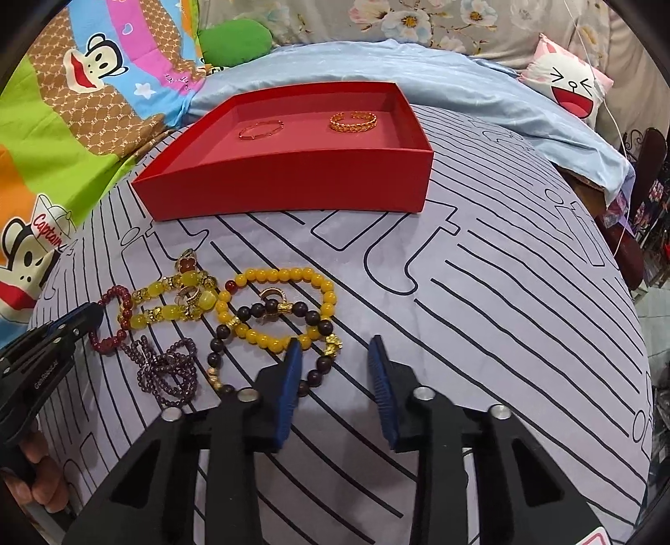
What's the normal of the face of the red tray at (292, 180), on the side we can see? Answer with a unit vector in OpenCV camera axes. x=-0.08, y=0.82, z=-0.56
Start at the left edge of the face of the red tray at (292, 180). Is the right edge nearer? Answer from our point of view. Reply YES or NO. YES
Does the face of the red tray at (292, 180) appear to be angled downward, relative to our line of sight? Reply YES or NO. YES
